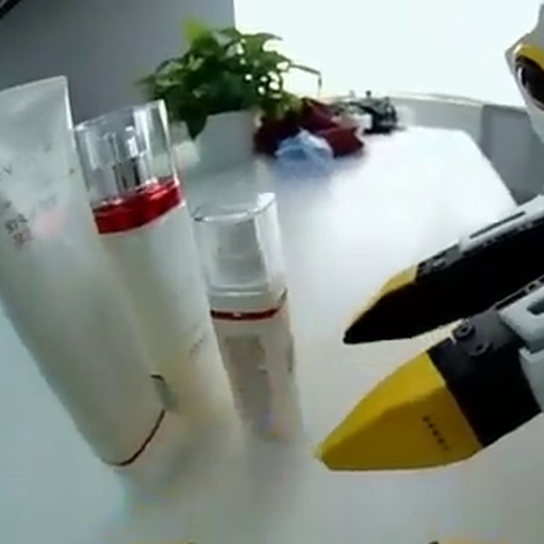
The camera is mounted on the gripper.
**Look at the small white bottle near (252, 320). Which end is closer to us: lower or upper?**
Upper.

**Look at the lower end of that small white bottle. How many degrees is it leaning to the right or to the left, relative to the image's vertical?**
10° right.

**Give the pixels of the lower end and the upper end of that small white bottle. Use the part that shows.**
(275, 441) and (232, 200)

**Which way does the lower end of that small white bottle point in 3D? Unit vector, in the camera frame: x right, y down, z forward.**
x=0.13, y=0.92, z=0.37

